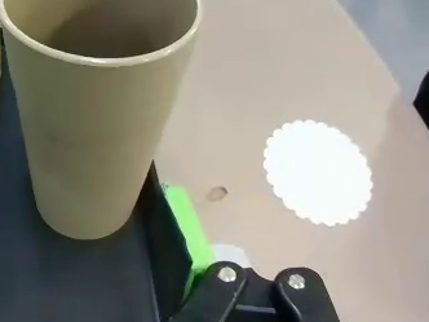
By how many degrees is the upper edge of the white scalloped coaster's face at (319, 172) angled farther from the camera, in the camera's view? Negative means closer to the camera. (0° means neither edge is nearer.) 39
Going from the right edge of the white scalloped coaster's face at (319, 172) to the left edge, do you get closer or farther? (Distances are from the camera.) closer
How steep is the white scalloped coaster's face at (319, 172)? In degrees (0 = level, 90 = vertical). 0°
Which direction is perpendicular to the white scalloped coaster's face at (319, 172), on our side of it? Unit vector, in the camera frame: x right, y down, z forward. (0.25, -0.58, -0.77)
